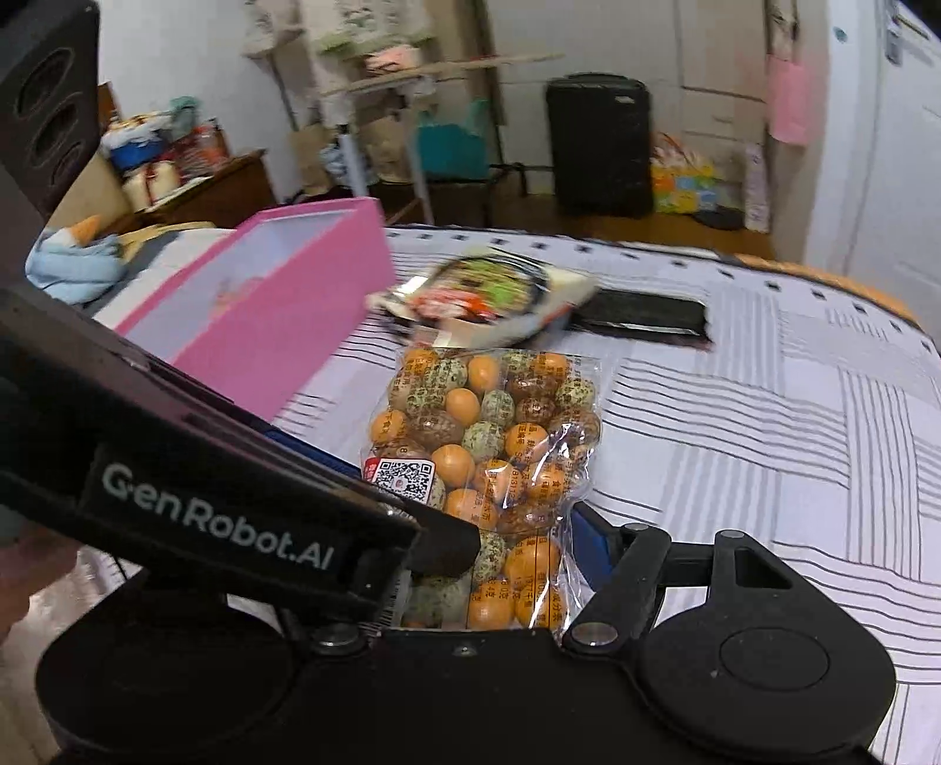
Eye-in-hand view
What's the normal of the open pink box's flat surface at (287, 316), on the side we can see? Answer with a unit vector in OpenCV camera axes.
(0.88, 0.19, -0.43)
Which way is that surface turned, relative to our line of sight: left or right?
right
